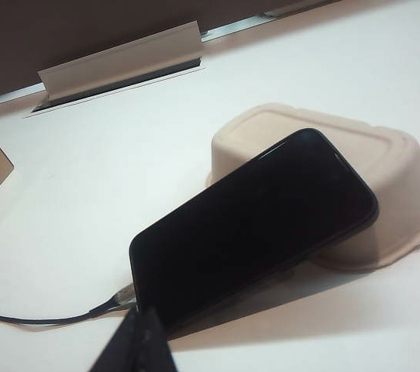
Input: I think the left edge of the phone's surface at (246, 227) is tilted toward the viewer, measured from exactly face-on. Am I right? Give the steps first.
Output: Normal (right, down, forward): (-0.46, -0.46, -0.76)
Result: nope
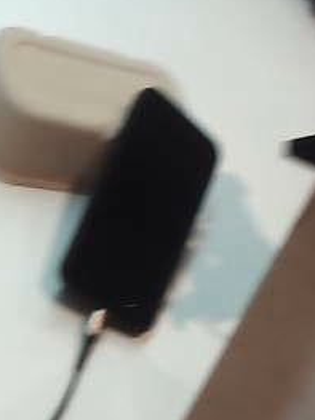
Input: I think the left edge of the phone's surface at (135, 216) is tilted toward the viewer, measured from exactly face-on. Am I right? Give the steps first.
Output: Normal (right, down, forward): (0.64, -0.17, -0.75)
Result: yep
